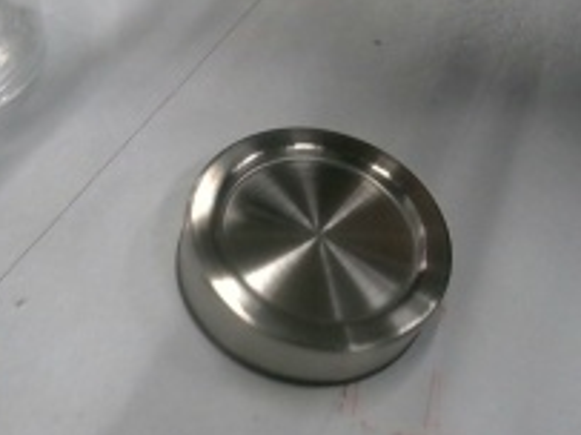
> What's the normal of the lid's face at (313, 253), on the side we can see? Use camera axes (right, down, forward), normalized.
(0.20, -0.58, -0.79)
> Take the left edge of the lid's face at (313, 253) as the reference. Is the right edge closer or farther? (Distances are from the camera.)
farther
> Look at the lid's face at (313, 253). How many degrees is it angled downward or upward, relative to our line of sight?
33° up
